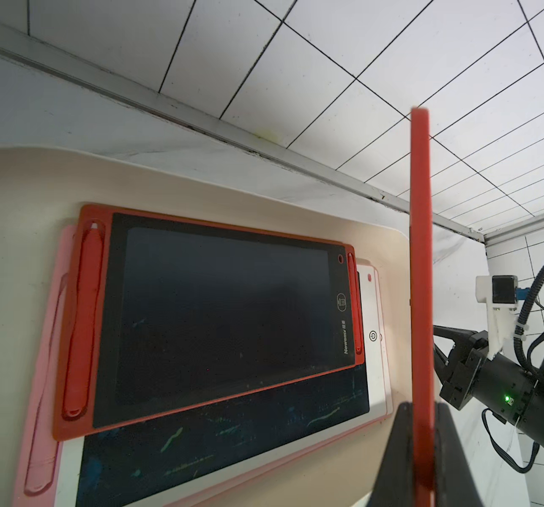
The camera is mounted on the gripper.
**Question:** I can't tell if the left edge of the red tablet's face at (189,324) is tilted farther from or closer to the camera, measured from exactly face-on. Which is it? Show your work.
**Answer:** Normal (right, down, forward): [0.42, -0.24, -0.87]
Result: closer

